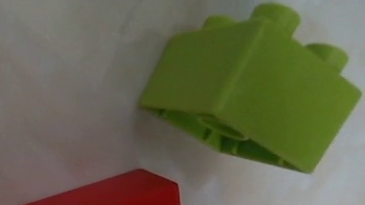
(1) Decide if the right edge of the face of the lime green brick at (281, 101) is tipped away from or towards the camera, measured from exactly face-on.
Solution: Away.
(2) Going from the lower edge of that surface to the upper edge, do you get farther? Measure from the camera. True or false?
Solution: False.
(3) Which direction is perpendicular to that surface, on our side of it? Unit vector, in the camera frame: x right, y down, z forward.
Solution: (0.53, 0.08, -0.84)
